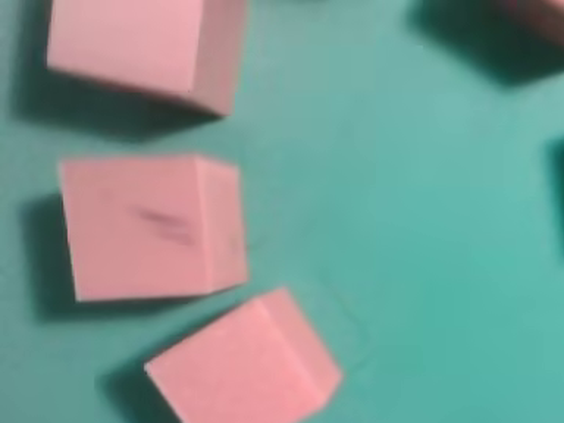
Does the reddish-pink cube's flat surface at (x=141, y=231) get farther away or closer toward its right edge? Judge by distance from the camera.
Closer.

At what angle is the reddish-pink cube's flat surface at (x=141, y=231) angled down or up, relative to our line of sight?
4° down.

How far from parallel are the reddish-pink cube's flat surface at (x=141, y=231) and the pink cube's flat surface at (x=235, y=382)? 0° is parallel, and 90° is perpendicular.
4°.

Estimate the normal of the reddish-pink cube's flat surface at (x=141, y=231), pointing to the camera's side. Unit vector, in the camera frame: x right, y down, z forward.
(-0.21, 0.04, -0.98)

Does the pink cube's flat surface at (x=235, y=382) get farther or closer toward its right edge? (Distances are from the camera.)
Closer.

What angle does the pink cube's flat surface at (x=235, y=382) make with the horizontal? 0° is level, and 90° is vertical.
3°.

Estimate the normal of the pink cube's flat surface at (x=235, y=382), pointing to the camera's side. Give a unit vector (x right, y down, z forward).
(-0.16, 0.07, -0.99)

